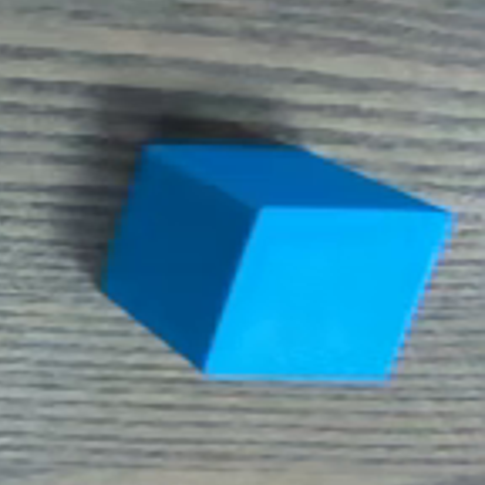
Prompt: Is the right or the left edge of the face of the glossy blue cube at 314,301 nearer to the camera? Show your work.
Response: Normal (right, down, forward): (0.56, 0.37, -0.74)
Result: left

